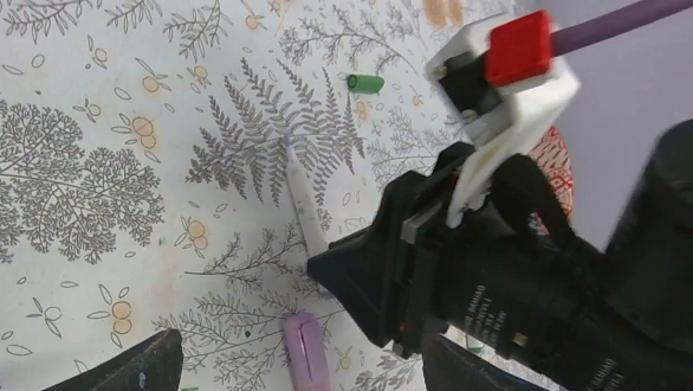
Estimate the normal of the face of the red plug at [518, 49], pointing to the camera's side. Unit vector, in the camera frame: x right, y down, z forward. (-0.64, -0.17, -0.75)
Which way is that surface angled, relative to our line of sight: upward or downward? up
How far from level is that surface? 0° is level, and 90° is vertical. 87°
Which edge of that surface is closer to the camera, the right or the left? right
